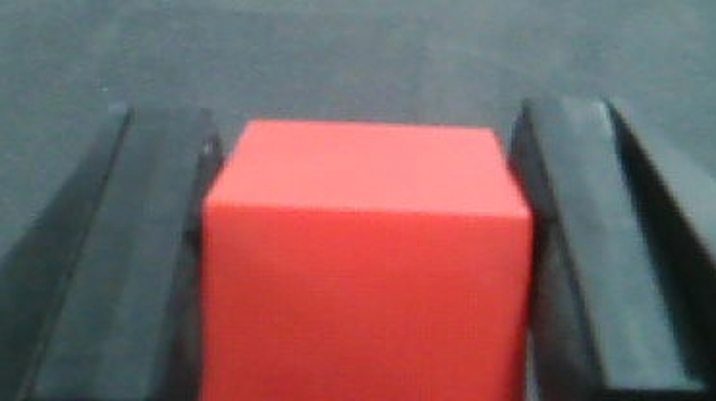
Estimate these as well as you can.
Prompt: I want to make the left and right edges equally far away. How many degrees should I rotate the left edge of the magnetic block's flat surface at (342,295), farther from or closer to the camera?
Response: turn it 2° farther from the camera

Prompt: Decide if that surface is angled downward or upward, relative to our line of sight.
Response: downward

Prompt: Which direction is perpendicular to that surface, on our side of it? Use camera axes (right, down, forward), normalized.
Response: [0.05, 0.45, -0.89]

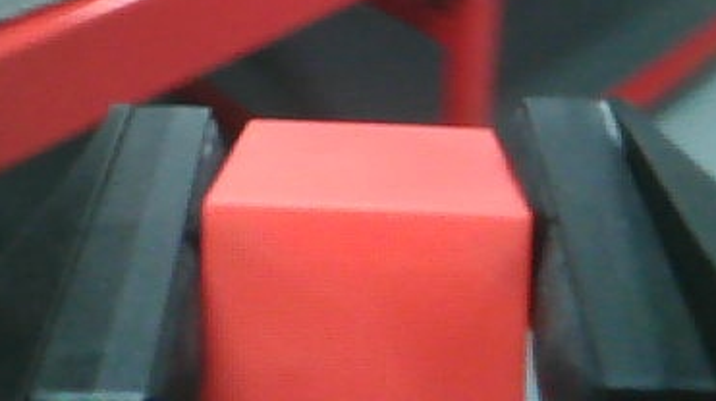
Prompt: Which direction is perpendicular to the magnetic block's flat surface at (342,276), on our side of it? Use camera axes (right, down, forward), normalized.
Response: [-0.05, 0.41, -0.91]

